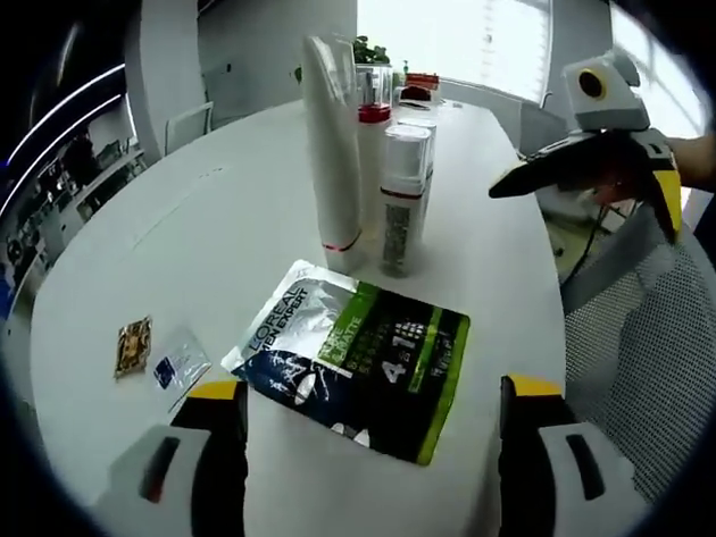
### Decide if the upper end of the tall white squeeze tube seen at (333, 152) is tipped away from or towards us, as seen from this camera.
Towards.

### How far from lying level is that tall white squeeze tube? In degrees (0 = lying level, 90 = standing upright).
89°.

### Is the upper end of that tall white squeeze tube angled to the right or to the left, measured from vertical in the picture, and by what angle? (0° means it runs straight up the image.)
Left by 4°.

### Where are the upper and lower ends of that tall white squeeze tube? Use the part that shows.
(327, 34) and (345, 273)

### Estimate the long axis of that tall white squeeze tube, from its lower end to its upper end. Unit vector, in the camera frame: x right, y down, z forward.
(-0.03, -0.68, -0.73)

